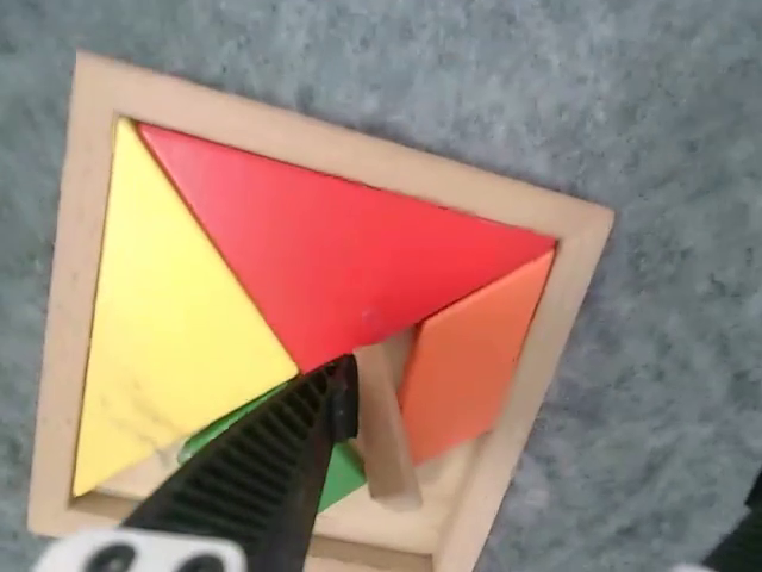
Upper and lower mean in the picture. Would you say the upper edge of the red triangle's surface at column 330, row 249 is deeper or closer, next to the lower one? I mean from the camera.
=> Closer.
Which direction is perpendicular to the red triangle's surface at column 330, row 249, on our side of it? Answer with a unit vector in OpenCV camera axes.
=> [0.03, 0.27, -0.96]
